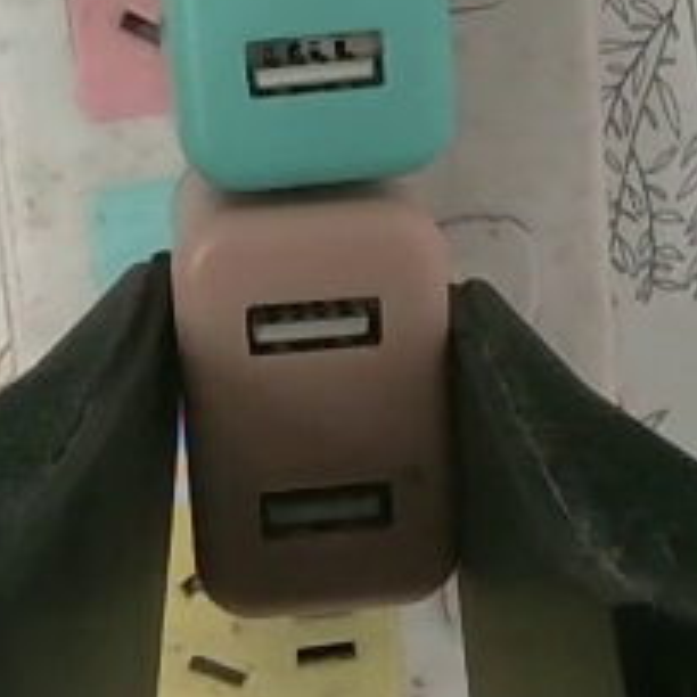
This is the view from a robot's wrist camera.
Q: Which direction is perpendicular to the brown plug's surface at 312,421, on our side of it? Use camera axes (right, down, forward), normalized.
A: x=0.12, y=0.27, z=-0.96
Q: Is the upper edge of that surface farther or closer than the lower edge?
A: Closer.
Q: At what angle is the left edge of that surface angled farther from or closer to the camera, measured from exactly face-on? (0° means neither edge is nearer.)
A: 6° closer.
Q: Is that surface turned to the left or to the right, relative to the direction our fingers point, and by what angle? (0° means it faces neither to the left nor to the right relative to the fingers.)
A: 9° right.
